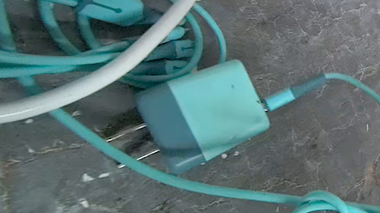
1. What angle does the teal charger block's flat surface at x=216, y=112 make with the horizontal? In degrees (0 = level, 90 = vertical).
13 degrees
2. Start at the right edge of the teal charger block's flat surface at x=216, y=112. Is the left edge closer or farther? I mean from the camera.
Closer
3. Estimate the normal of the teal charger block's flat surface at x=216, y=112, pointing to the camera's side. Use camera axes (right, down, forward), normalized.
[0.31, -0.19, -0.93]
